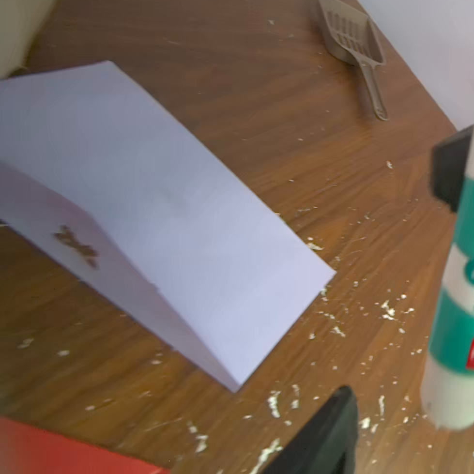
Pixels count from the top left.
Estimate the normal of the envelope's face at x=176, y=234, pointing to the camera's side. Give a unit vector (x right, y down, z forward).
x=0.26, y=-0.42, z=-0.87

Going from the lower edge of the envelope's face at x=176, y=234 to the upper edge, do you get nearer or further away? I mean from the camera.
further away

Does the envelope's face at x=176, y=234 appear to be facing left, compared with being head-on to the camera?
no

